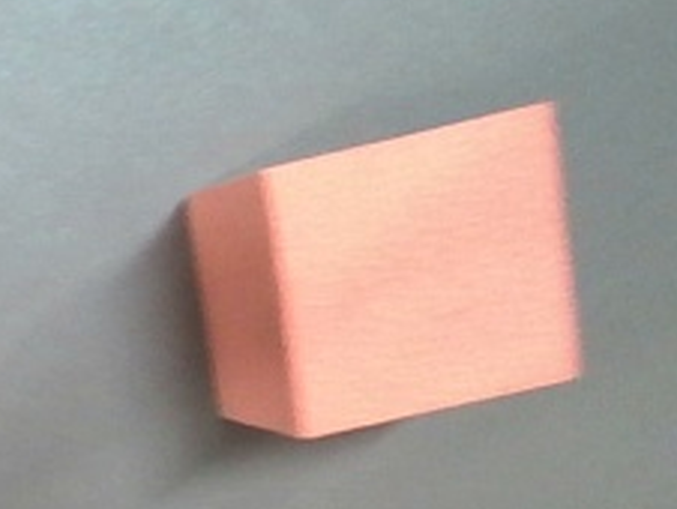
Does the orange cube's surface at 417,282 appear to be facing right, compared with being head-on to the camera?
yes
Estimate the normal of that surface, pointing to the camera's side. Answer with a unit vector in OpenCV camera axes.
x=0.36, y=-0.01, z=-0.93
